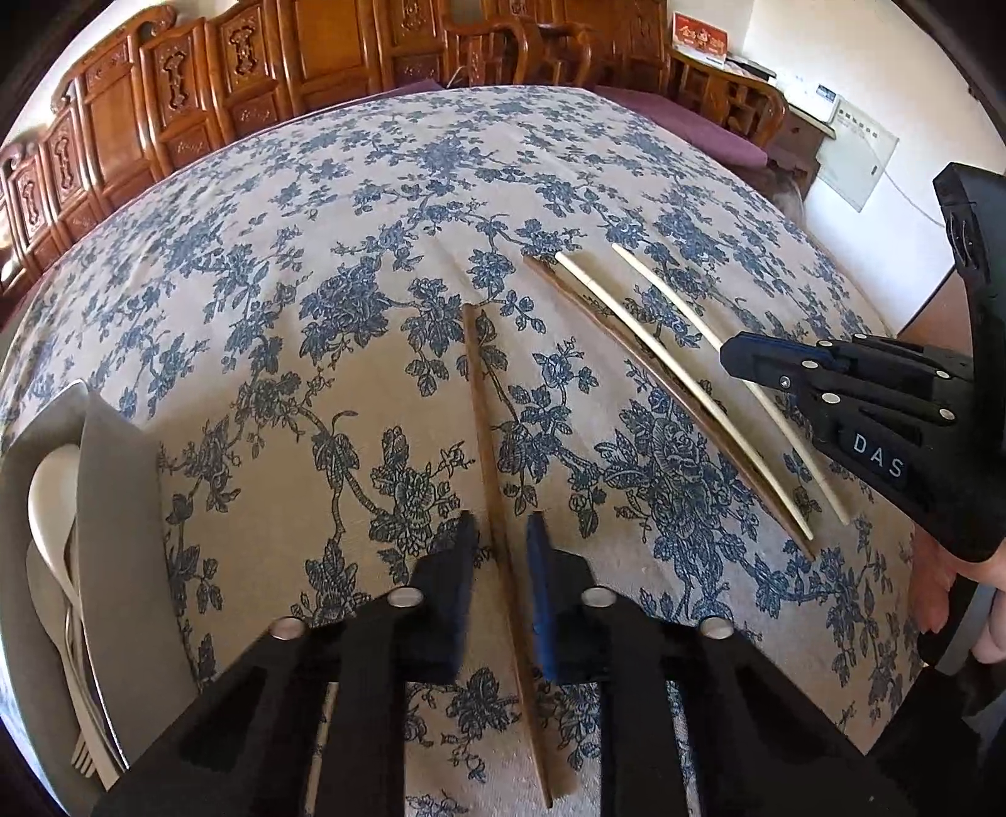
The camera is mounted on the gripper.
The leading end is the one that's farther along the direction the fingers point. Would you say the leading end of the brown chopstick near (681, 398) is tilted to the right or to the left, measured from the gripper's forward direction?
To the left

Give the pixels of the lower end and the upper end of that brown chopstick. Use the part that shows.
(814, 557) and (524, 258)

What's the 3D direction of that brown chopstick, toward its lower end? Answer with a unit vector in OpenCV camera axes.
x=0.62, y=0.70, z=-0.36

